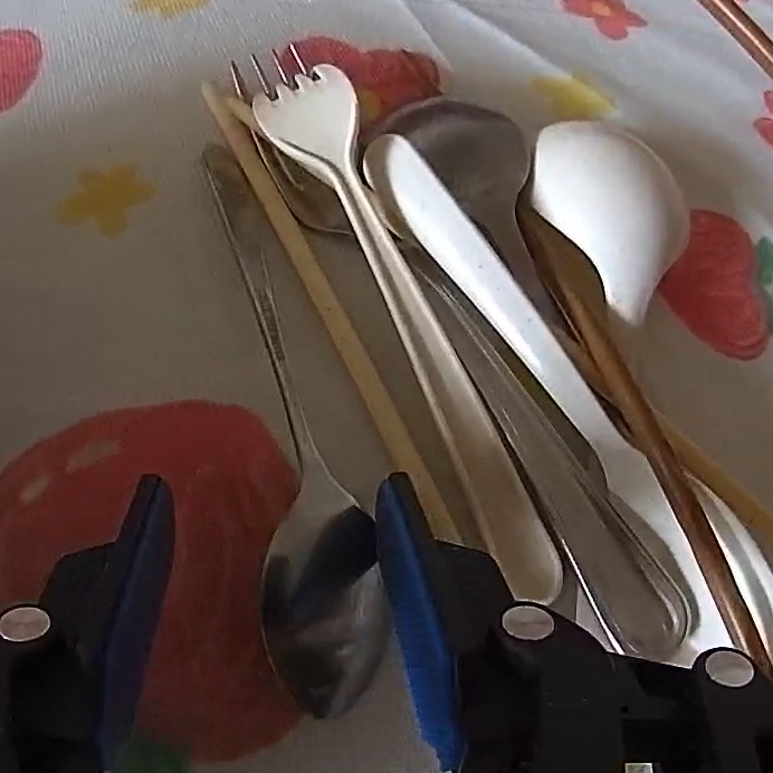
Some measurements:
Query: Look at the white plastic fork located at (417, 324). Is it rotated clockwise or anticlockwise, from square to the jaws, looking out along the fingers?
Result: anticlockwise
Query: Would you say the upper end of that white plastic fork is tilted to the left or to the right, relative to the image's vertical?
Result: left
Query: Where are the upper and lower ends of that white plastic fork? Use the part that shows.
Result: (274, 48) and (544, 606)
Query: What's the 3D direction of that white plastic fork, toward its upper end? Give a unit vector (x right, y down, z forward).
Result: (-0.42, -0.90, 0.05)
